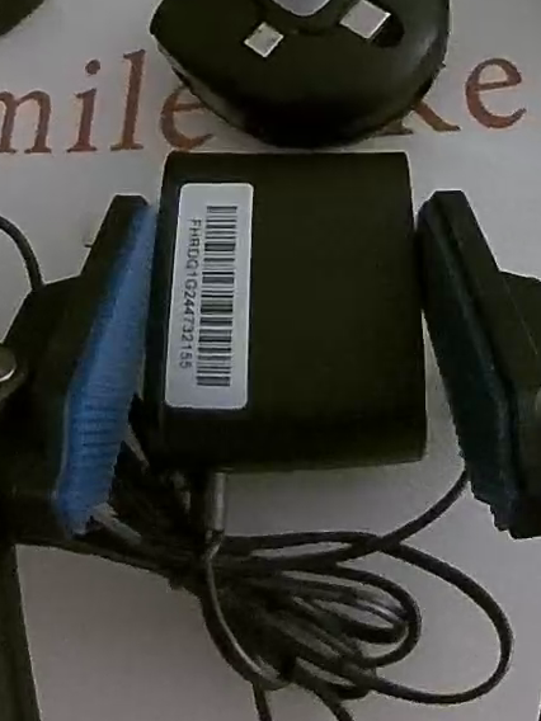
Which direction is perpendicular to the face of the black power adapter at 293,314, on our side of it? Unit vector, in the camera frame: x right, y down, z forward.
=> x=-0.01, y=-0.29, z=-0.96
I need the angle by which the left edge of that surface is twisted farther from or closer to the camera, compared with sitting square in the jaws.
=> 0 degrees
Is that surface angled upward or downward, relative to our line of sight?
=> upward
